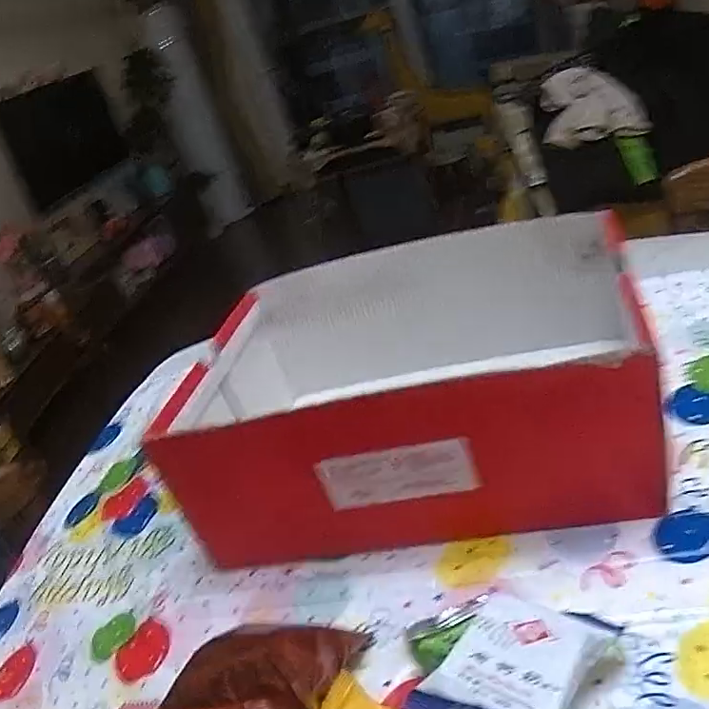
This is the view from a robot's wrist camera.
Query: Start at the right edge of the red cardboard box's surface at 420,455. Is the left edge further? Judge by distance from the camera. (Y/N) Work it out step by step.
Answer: Normal (right, down, forward): (-0.18, 0.53, -0.83)
Result: Y
